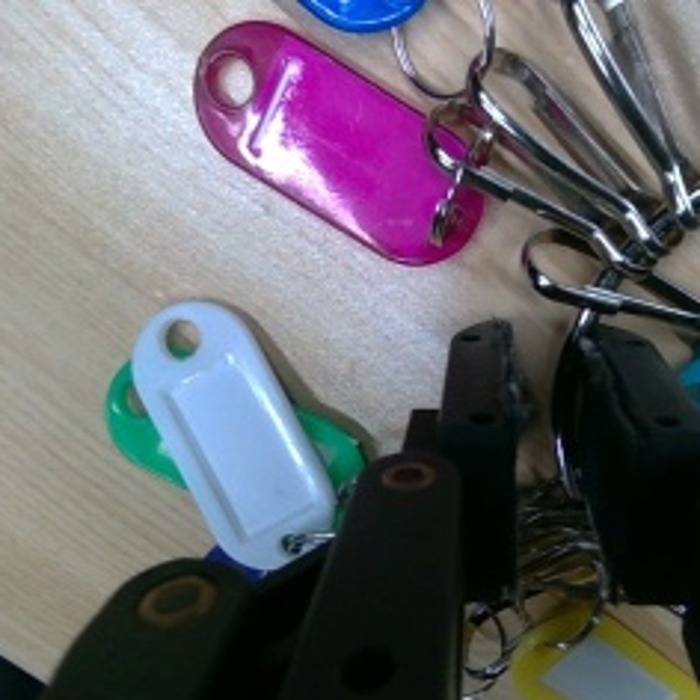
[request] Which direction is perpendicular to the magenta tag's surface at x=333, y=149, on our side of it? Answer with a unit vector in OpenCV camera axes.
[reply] x=-0.29, y=0.30, z=-0.91
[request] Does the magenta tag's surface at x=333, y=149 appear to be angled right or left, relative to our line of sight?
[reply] Left.
